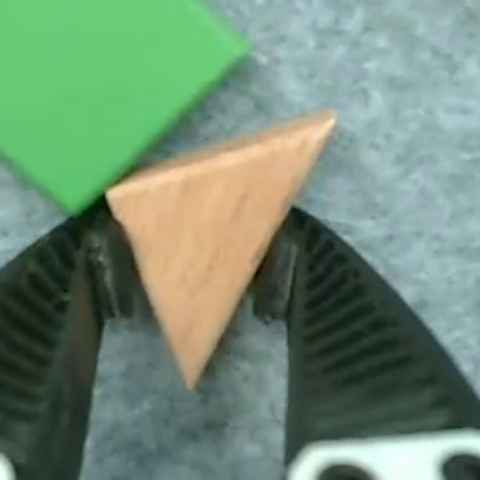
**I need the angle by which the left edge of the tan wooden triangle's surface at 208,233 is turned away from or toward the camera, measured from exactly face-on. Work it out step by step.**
Normal (right, down, forward): x=-0.02, y=0.44, z=-0.90
Result: away from the camera by 4°

